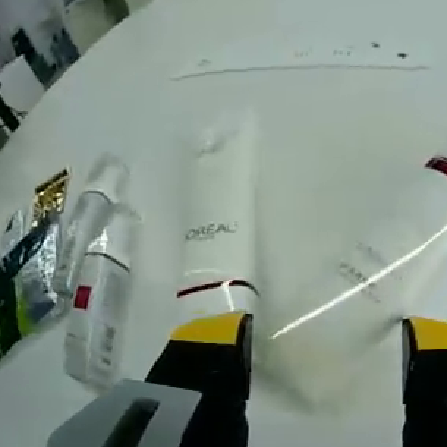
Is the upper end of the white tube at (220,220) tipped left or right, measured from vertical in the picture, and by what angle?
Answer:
5° right
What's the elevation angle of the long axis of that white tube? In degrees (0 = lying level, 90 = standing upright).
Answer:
11°
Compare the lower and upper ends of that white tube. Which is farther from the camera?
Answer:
the upper end
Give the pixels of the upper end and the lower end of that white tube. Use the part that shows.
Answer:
(233,113) and (215,327)
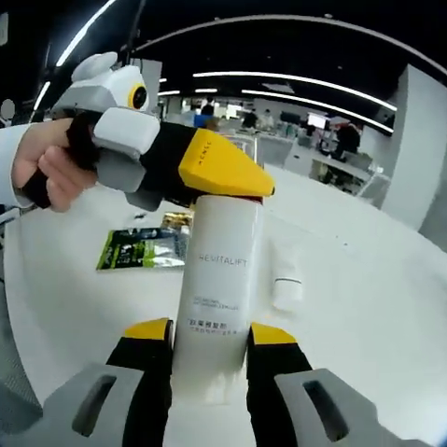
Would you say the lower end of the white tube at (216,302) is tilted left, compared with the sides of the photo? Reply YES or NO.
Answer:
YES
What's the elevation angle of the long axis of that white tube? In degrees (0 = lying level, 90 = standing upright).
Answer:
45°
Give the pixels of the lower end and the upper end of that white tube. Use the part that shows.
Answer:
(198,404) and (231,197)
